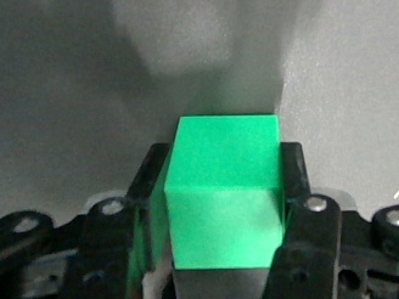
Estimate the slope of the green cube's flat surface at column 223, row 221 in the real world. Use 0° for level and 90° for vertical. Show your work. Normal (right, down, forward): x=-0.11, y=0.63, z=-0.77
Up: x=0.03, y=0.68, z=-0.73
Result: 9°
